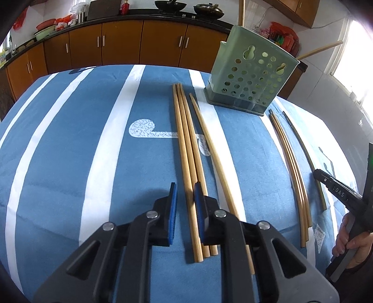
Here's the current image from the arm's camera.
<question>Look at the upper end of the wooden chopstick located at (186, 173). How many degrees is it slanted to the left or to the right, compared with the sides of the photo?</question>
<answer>8 degrees to the left</answer>
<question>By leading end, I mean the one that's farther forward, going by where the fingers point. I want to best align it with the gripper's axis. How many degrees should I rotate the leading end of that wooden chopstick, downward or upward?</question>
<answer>turn it 40 degrees downward</answer>
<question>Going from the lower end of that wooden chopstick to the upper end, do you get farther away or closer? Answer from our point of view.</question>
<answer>farther away</answer>
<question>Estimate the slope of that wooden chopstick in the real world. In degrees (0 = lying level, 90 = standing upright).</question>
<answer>0 degrees</answer>
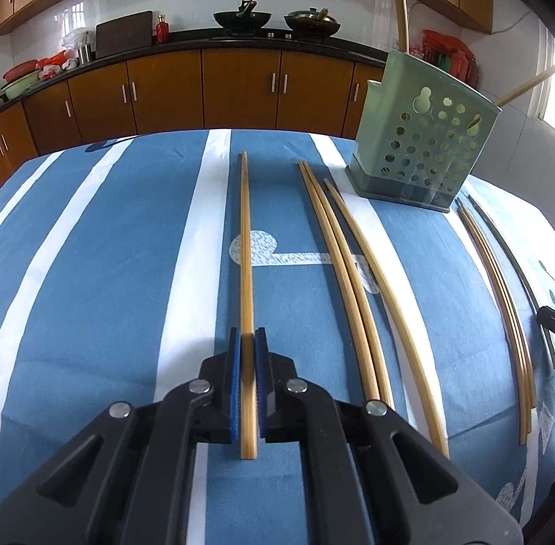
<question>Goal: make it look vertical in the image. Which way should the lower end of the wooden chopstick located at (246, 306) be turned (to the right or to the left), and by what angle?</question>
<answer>turn it 1 degree to the left</answer>
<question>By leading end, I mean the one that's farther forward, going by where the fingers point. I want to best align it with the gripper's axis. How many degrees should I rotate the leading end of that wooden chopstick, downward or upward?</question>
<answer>turn it 36 degrees downward</answer>
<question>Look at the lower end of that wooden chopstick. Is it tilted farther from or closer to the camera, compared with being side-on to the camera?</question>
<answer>closer to the camera</answer>
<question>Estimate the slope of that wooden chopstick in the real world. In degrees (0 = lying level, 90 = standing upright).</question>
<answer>1 degree</answer>
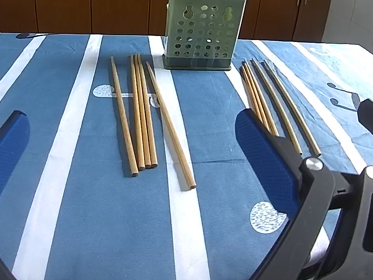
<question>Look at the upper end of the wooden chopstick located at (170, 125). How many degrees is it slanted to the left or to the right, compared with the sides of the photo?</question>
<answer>20 degrees to the left</answer>
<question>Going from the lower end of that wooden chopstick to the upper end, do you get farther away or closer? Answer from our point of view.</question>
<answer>farther away</answer>
